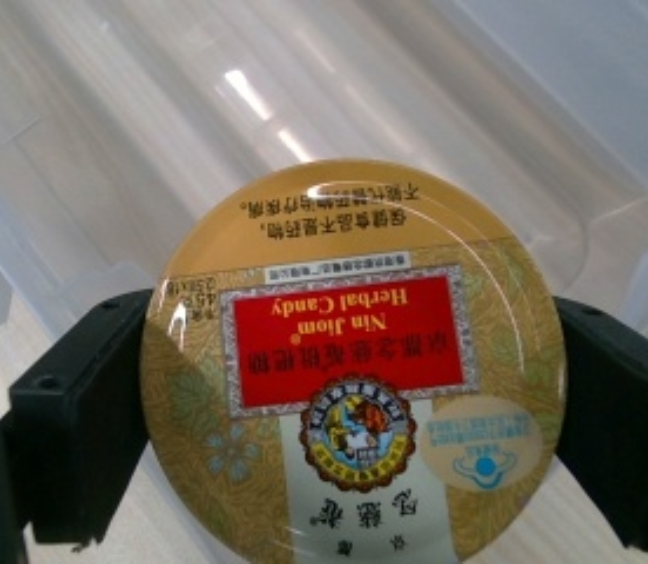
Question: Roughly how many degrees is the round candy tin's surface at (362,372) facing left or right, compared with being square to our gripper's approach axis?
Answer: Left by 3 deg.

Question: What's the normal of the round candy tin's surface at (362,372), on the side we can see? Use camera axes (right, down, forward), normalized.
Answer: x=0.03, y=-0.12, z=-0.99

